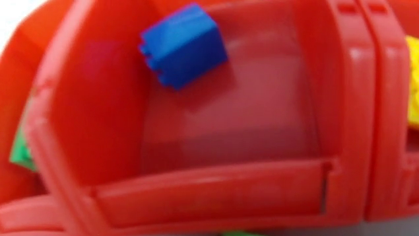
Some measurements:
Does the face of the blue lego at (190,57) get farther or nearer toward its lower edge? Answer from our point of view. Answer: farther
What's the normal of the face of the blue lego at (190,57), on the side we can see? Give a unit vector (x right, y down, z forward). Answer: [0.43, 0.68, -0.59]
